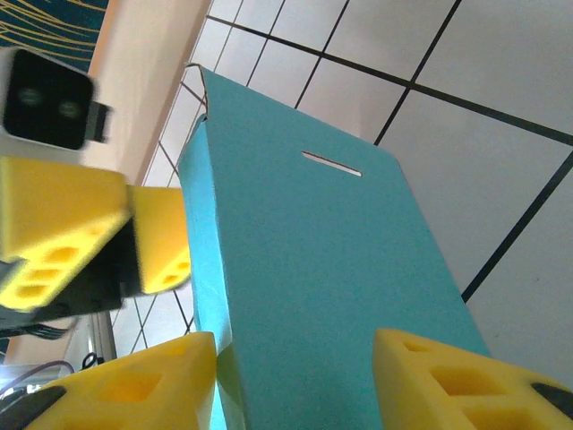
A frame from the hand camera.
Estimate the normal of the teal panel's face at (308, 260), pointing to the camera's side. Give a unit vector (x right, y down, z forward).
x=0.58, y=-0.52, z=-0.63
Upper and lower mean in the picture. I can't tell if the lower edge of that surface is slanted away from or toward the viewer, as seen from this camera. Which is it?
Toward the viewer.
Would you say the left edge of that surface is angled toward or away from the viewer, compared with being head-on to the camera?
Toward the viewer.
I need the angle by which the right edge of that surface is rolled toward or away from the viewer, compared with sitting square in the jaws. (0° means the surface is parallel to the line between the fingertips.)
37° away from the viewer.
